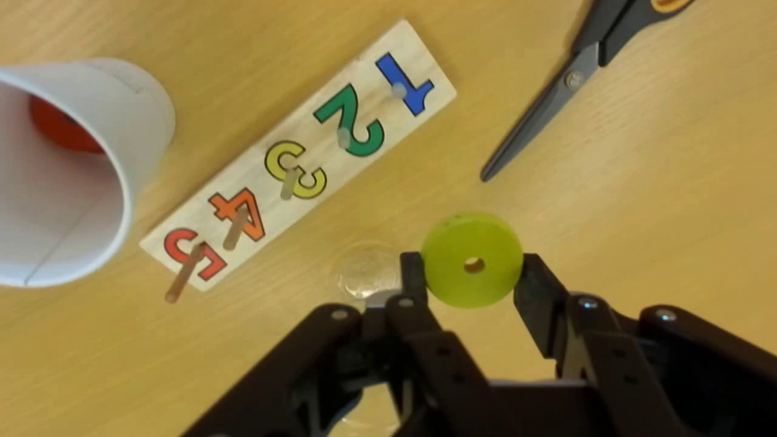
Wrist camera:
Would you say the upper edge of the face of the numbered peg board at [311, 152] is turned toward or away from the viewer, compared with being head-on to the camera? Toward.
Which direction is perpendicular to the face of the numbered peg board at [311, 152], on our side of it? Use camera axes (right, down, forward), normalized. x=0.13, y=0.47, z=-0.87
